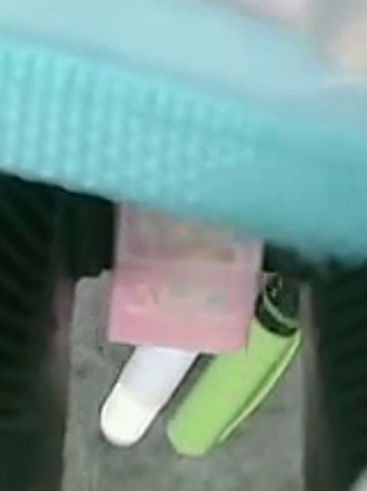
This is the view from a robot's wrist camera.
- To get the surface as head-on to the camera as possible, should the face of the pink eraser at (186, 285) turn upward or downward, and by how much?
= turn it 32° up
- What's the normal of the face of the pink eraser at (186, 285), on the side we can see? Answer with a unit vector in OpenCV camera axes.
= [-0.04, 0.49, -0.87]
